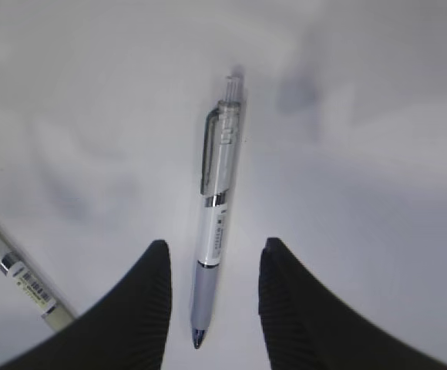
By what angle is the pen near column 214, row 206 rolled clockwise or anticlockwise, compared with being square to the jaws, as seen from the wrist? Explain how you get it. Ends: upper column 228, row 76; lower column 199, row 348
Axis, lower to upper (right, down, forward): [0.11, -0.95, -0.29]
Fingers: [-0.05, -0.45, 0.89]
Result: 6° clockwise
